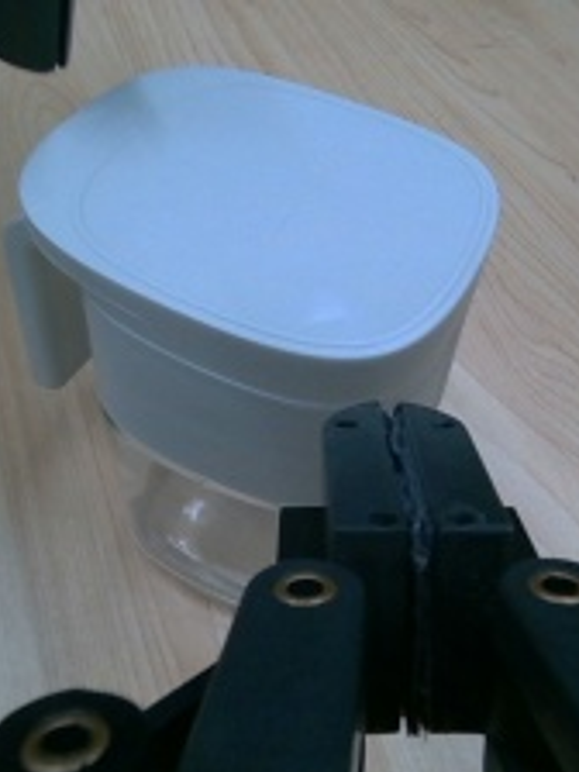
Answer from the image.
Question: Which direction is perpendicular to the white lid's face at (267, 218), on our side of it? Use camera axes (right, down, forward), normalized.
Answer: (0.07, -0.60, -0.79)

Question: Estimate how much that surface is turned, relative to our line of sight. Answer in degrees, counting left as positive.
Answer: -4

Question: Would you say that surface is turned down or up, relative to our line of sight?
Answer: up

